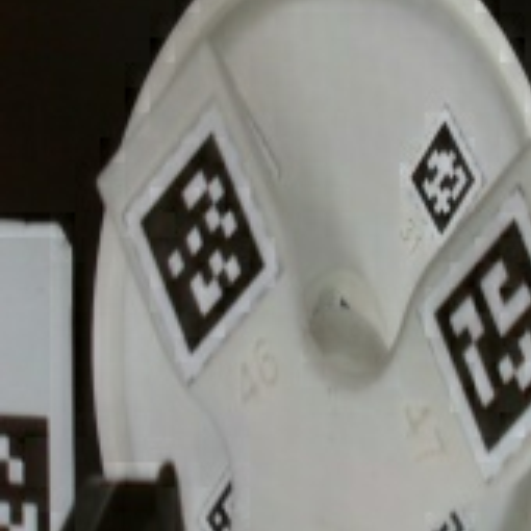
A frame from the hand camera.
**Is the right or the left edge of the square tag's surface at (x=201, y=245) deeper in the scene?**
left

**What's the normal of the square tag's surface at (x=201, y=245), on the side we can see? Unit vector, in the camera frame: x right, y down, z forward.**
x=-0.25, y=0.06, z=-0.97

